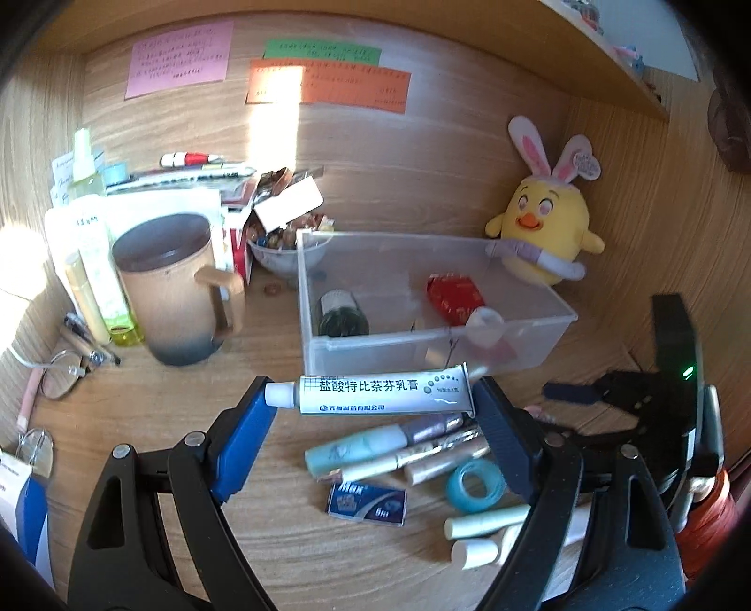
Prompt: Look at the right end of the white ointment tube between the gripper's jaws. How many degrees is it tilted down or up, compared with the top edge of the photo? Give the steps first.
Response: Ends: right (472,387); left (264,395)
Result: 2 deg up.

